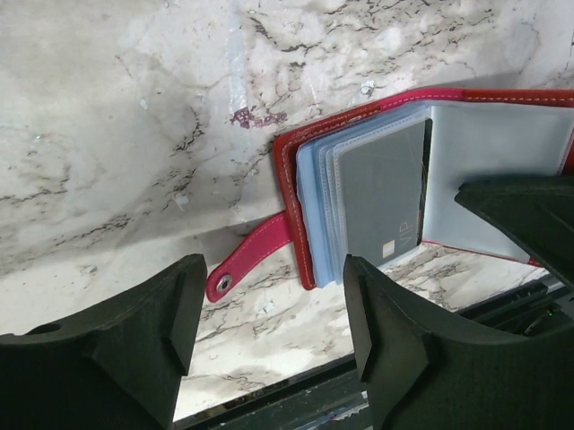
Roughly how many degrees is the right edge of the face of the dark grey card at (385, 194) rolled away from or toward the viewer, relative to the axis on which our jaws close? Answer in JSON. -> {"direction": "away", "degrees": 26}
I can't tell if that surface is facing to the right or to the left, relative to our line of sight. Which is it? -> Right.
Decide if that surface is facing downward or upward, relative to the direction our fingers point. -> Up.
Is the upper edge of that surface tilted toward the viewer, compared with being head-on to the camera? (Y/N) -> Y
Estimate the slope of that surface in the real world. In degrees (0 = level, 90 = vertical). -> 4°.
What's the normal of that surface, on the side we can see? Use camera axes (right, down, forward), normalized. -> (0.43, 0.48, -0.76)
